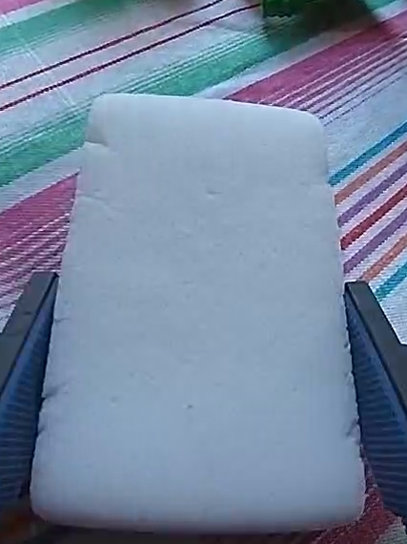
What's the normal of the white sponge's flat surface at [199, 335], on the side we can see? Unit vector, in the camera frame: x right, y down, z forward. x=0.11, y=-0.47, z=-0.88
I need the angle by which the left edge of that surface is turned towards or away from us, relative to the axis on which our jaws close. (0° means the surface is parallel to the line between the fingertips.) towards by 5 degrees
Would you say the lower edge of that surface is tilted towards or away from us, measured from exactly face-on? towards
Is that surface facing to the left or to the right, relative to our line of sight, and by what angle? right by 7 degrees
